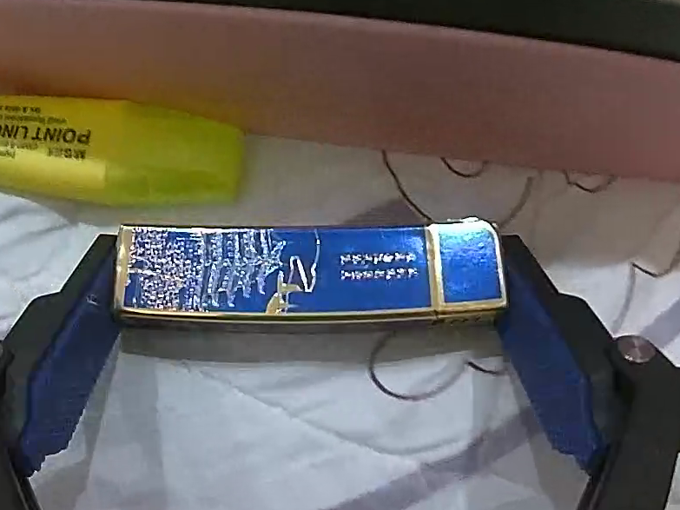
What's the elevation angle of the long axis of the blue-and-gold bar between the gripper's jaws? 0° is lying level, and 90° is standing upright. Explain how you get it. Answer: Ends: left 114,278; right 504,262
Axis, right to left (right, down, forward): [-1.00, 0.05, -0.03]
Up: [0.01, -0.27, -0.96]
Result: 0°
